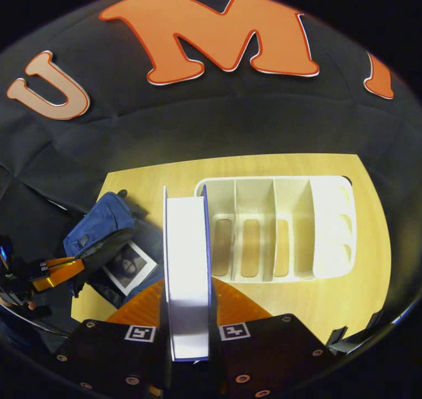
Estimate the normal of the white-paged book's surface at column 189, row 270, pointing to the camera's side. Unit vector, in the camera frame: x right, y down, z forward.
(0.07, -0.32, -0.95)

